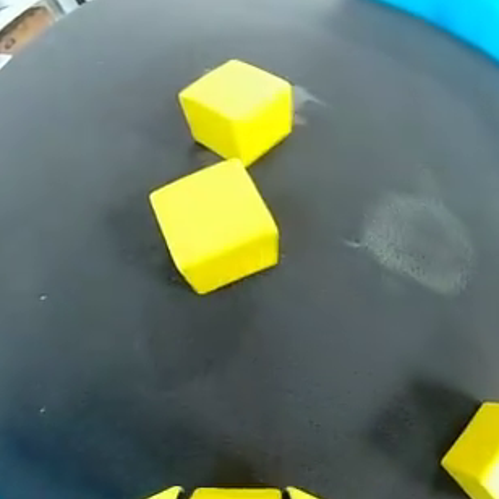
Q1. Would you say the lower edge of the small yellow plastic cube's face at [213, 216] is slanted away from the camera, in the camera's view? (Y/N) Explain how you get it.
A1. Normal (right, down, forward): [-0.04, -0.37, -0.93]
Result: N

